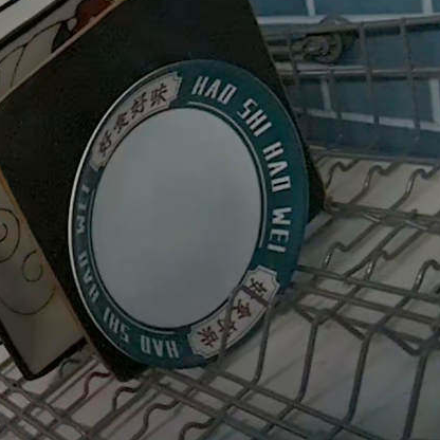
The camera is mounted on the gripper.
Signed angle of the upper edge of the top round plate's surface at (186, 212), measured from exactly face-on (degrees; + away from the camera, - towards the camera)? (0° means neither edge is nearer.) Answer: -7
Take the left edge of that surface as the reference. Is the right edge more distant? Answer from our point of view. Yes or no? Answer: Yes.
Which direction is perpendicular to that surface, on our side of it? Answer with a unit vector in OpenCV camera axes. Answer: [0.61, 0.11, -0.79]
